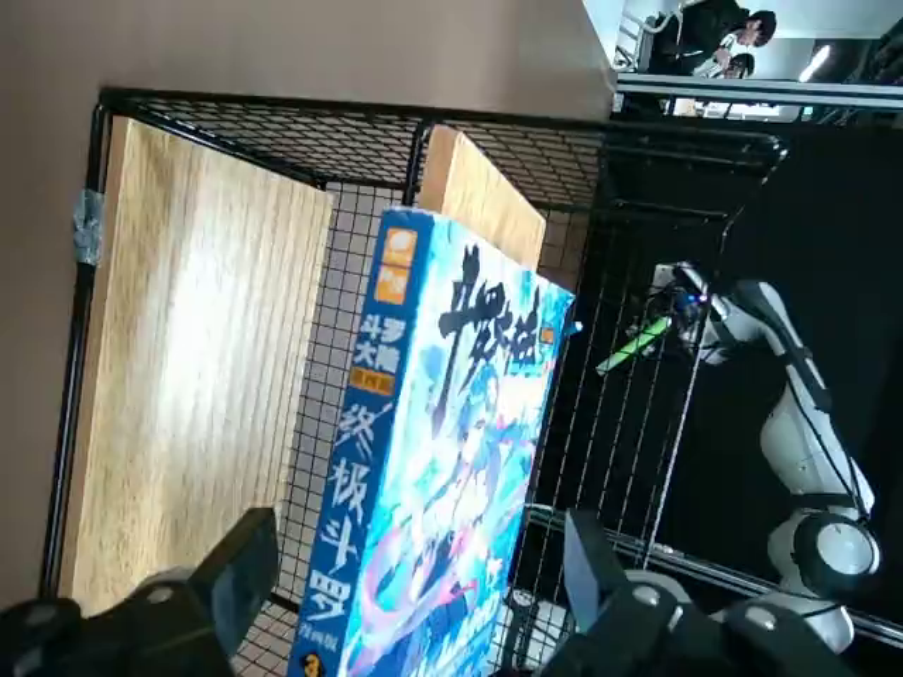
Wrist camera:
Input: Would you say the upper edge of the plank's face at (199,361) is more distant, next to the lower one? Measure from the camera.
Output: no
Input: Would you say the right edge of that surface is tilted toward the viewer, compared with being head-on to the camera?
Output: no
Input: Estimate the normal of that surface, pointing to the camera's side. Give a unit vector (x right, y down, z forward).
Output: [0.91, 0.21, -0.36]
